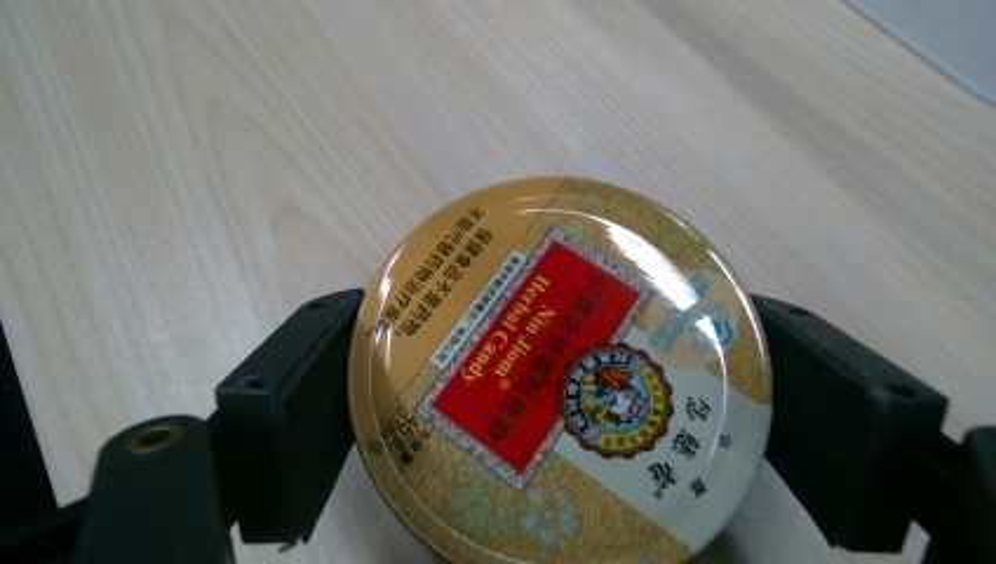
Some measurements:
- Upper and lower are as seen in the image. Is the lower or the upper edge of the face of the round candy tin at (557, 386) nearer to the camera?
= lower
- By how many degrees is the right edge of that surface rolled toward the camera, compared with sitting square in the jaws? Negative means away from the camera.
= 3
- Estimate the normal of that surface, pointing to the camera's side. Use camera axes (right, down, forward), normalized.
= (-0.04, -0.35, -0.94)
